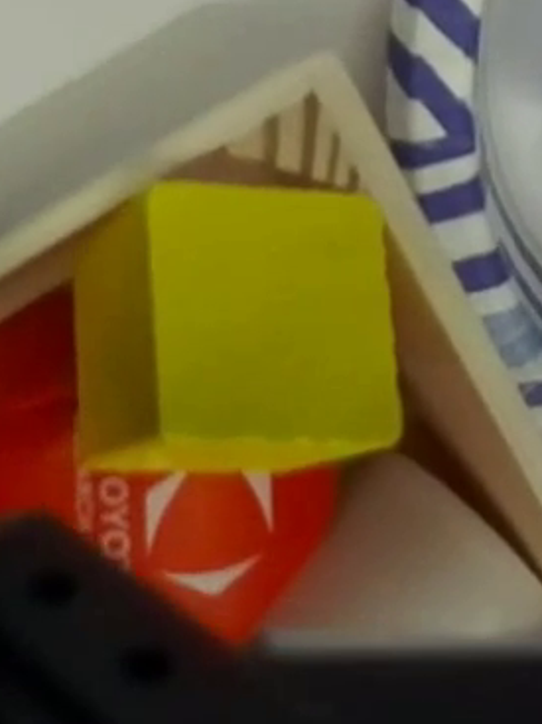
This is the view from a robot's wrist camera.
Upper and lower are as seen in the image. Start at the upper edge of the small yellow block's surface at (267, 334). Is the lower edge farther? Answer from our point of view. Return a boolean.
false
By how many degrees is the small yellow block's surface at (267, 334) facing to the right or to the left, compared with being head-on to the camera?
right by 19 degrees
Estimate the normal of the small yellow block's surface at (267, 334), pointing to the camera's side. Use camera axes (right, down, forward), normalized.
x=0.32, y=-0.19, z=-0.93
